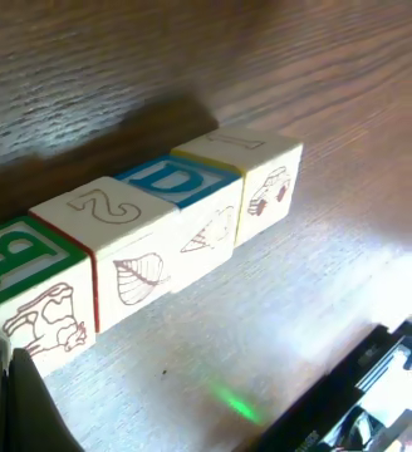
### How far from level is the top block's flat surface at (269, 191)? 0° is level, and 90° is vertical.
1°

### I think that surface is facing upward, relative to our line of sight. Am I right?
no

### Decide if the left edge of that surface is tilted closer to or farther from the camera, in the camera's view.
closer to the camera

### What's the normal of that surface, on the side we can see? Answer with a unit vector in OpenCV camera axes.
[0.80, 0.37, -0.47]

